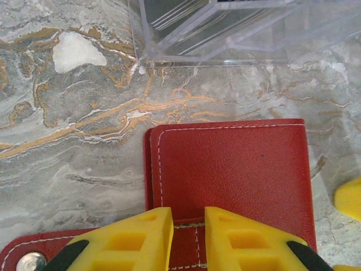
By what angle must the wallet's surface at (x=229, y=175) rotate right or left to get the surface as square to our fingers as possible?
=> Turn it 9 degrees left.
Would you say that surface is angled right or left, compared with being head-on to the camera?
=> Right.
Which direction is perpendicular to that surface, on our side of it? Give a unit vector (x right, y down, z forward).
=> [0.11, -0.04, -0.99]
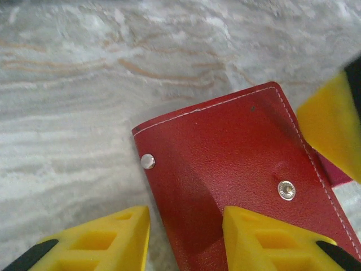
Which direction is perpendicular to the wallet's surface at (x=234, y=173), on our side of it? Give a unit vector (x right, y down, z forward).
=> [0.15, -0.23, -0.96]
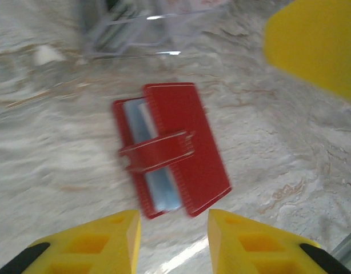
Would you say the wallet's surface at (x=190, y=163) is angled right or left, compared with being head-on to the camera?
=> Right.
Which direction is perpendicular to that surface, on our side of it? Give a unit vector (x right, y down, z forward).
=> [0.66, -0.28, -0.70]
